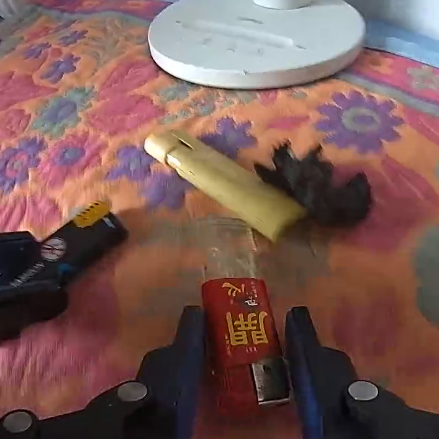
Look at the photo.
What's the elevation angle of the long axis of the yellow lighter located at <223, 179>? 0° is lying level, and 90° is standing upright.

1°.

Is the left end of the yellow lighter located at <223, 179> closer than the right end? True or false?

False.

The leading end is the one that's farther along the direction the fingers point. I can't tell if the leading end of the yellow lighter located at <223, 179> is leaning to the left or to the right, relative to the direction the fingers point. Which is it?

To the left.

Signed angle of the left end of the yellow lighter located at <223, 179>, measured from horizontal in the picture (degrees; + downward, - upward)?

-34

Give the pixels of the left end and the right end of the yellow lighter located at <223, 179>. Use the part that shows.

<150, 131> and <296, 228>

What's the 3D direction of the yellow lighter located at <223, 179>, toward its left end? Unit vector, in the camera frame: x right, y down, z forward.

[-0.72, -0.53, 0.45]

